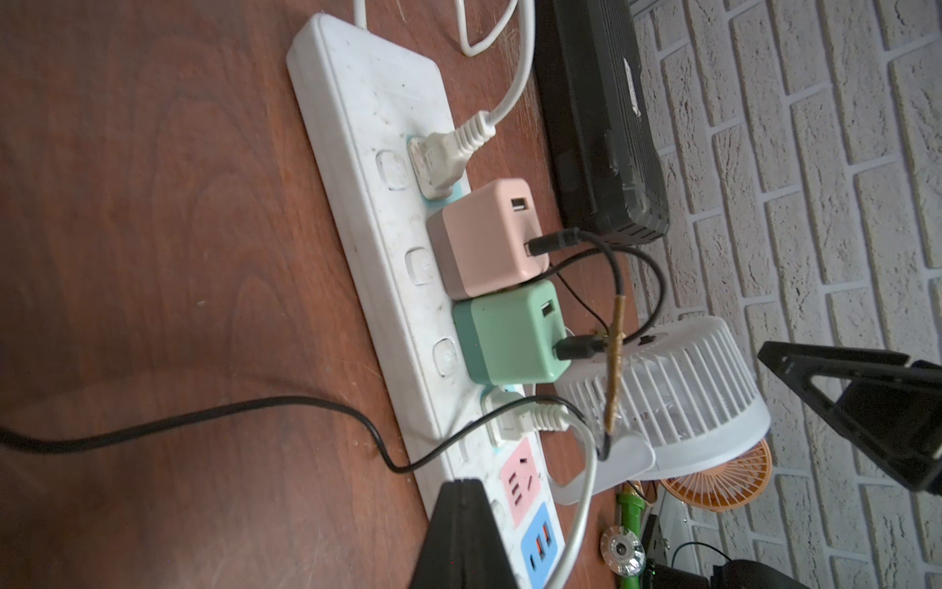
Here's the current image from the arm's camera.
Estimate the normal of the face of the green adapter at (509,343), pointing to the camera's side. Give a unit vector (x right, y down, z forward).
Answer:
[-0.54, 0.24, -0.81]
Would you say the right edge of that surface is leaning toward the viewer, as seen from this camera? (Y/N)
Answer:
Y
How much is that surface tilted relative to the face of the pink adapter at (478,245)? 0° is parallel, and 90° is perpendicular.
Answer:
1°
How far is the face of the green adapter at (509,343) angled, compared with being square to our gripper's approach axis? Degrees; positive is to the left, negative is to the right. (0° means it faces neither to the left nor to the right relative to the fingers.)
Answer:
34
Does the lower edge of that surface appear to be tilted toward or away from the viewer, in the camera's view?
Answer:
away
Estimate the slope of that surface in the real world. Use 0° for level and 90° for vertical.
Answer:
87°
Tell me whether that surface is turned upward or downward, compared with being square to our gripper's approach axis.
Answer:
up
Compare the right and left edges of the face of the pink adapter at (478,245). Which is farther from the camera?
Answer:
left
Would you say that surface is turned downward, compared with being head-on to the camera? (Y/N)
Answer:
Y
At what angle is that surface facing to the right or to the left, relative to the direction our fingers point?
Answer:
35° left
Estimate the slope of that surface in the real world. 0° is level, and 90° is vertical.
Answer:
88°
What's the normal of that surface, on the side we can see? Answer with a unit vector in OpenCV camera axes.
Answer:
[-0.56, 0.24, -0.79]
